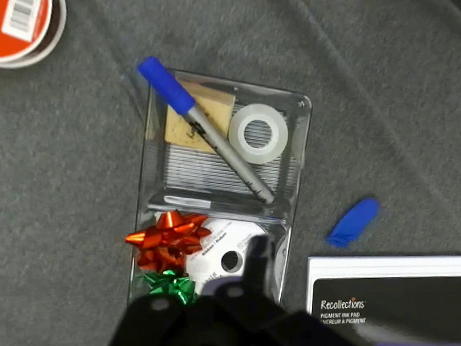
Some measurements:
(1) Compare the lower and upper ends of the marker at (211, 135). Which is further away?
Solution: the lower end
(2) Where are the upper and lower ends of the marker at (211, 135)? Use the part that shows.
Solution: (143, 60) and (271, 202)
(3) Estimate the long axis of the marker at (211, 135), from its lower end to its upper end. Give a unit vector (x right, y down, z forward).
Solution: [-0.59, -0.64, -0.49]
